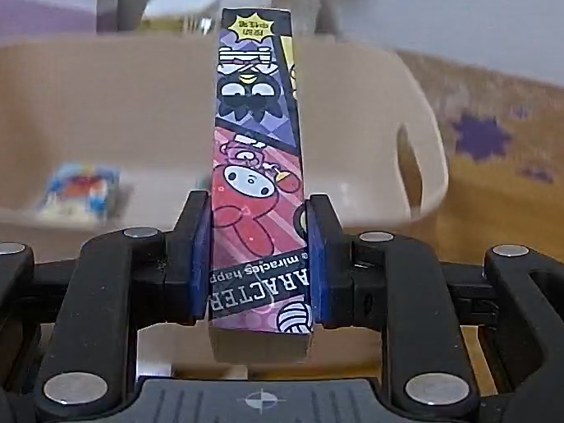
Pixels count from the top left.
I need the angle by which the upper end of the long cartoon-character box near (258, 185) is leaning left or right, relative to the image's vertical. 1° left
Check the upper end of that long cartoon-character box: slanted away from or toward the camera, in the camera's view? Away from the camera
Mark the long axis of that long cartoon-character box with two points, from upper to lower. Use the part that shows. (256, 8) and (260, 360)
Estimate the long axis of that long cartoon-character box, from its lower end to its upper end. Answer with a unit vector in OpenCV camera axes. (-0.03, -0.82, 0.58)
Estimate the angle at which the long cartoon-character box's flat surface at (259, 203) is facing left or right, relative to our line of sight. 1° right
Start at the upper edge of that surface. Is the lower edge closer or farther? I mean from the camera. Closer
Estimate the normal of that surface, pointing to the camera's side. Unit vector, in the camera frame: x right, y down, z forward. (0.05, -0.58, -0.82)
